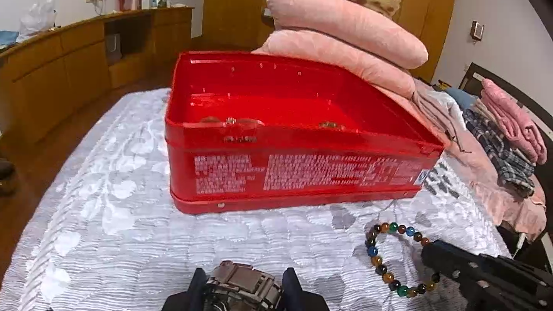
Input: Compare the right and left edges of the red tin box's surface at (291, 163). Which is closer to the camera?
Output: Left
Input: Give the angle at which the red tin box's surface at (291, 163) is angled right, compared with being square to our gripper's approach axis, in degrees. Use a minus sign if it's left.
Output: 13
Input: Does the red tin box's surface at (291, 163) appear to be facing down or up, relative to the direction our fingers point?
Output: Down
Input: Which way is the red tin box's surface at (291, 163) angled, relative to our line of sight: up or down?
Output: Down
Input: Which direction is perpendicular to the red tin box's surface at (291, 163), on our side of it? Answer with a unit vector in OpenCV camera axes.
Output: [0.28, 0.58, -0.77]
